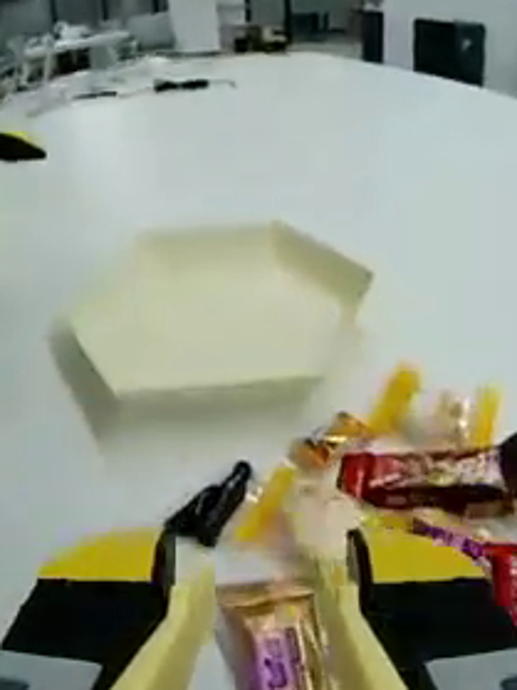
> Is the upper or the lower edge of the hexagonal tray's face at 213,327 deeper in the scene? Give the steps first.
Normal (right, down, forward): [-0.05, -0.78, -0.62]
Result: upper
